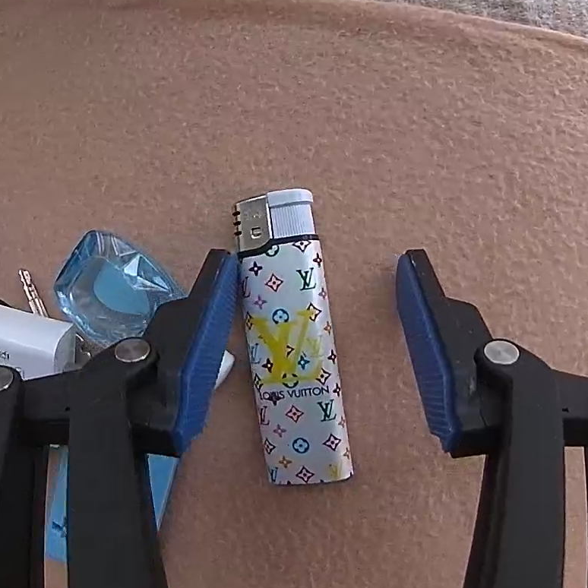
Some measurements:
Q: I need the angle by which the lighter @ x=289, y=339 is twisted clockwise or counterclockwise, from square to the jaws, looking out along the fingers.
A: CCW by 8°
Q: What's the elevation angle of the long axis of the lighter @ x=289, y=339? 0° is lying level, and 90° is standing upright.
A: 3°
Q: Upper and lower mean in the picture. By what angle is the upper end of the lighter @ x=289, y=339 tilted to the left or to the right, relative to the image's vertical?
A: left by 7°
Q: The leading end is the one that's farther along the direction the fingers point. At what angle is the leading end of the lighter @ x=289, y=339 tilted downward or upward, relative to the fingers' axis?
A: up by 56°
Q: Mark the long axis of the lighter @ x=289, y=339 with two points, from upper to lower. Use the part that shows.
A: x=272, y=191 and x=309, y=485
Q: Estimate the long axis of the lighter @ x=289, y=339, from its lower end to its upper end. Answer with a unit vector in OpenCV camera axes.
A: (-0.11, -0.99, 0.00)
